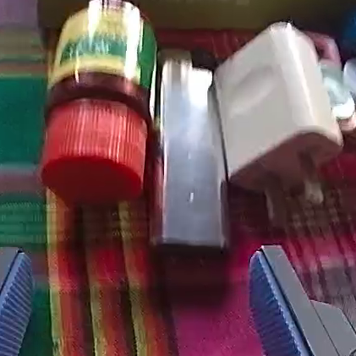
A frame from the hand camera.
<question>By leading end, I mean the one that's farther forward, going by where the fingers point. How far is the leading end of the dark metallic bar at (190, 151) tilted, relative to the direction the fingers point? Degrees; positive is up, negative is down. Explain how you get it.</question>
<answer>Ends: upper (187, 49); lower (192, 253)
Axis, lower to upper (right, down, forward): [0.00, -0.84, 0.54]
Fingers: [-0.08, -0.36, 0.93]
Result: 36</answer>
